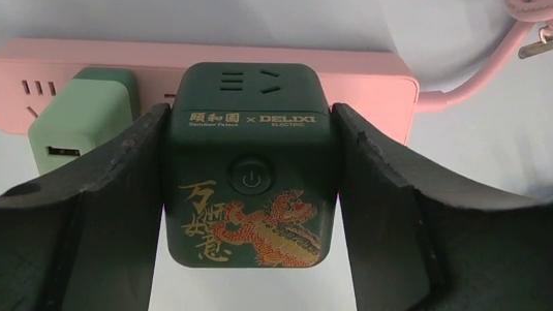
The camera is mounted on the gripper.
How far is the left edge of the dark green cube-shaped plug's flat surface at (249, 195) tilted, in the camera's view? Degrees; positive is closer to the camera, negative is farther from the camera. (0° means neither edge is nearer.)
1
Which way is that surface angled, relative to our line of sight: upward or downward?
Downward.
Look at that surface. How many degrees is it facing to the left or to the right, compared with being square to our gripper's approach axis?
2 degrees to the right.
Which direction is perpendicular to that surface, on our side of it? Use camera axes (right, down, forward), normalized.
x=0.07, y=0.50, z=-0.86
